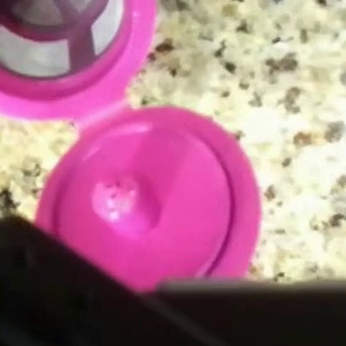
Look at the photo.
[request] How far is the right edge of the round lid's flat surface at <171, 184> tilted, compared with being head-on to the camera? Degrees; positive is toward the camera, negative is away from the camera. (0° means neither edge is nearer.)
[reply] 17
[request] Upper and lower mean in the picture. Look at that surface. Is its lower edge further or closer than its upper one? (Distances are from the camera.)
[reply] Closer
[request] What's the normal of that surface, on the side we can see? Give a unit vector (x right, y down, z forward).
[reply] (-0.27, -0.40, -0.87)
